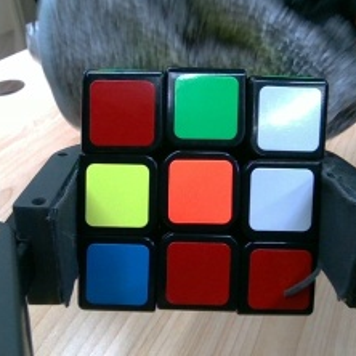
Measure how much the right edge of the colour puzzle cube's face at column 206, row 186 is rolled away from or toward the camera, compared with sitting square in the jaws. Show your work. Normal (right, down, forward): [-0.01, 0.10, -0.99]
Line between the fingertips: [1.00, 0.00, 0.06]
Result: 4° toward the camera
